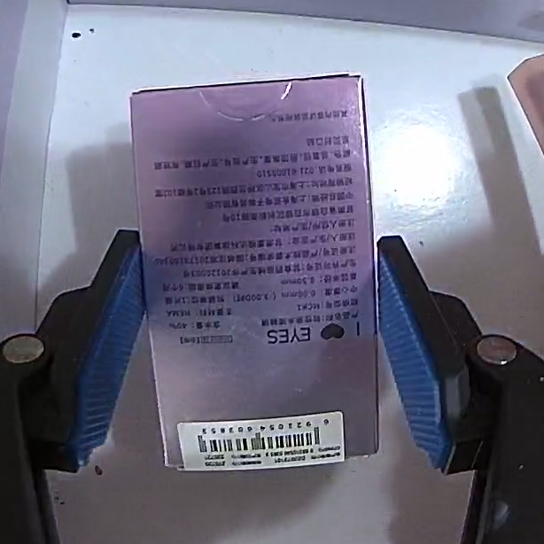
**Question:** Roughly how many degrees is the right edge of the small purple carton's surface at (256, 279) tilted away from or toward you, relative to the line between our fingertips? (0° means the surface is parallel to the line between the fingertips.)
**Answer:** 1° toward

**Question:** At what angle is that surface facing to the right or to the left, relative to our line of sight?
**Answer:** 1° right

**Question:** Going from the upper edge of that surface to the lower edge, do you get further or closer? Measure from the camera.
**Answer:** Further

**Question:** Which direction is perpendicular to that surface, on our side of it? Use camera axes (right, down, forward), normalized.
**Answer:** (0.04, 0.21, -0.98)

